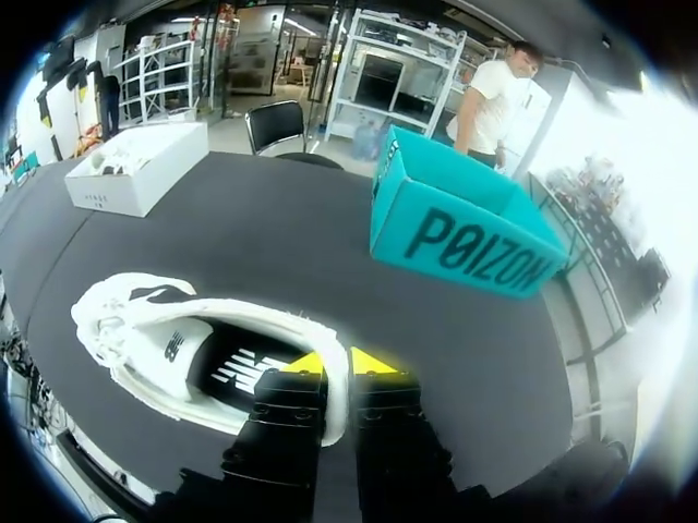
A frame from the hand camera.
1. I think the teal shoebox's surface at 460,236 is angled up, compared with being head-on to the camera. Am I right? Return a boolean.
False
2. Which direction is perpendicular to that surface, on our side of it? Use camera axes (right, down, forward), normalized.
x=-0.12, y=0.73, z=-0.68
